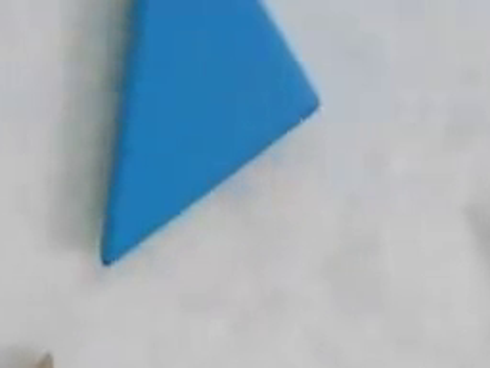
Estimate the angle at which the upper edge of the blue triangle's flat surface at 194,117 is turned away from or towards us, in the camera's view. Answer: 4 deg towards us
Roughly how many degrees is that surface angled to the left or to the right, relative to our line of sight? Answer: 7 deg to the right
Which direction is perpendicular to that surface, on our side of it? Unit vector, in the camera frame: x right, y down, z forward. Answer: (0.18, 0.14, -0.97)
